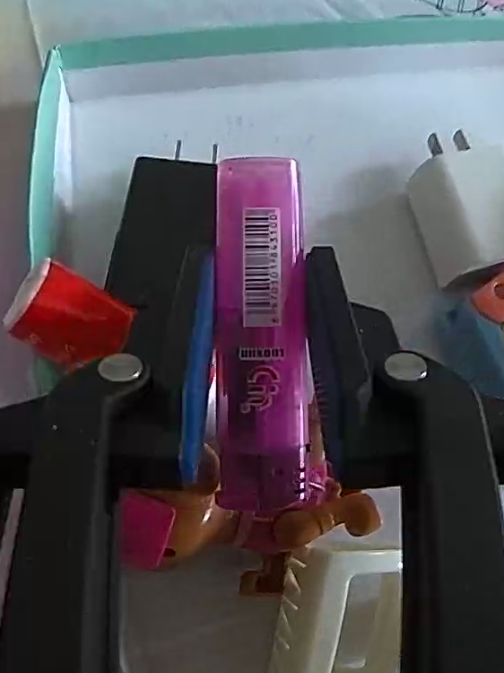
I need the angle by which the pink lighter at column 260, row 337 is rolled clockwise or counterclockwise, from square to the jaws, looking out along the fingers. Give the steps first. Ends: upper column 253, row 158; lower column 266, row 513
Axis, lower to upper (right, down, forward): [-0.03, -1.00, 0.02]
Fingers: [-0.01, -0.61, 0.79]
Result: 2° CCW
